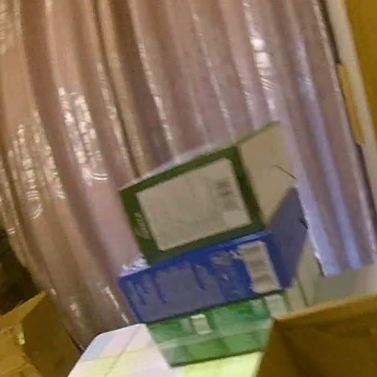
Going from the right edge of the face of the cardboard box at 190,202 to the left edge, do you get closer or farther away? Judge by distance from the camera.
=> farther away
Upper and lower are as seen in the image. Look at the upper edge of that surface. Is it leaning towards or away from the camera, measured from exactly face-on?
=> towards the camera
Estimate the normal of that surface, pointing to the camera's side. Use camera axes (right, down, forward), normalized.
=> [-0.38, 0.28, -0.88]
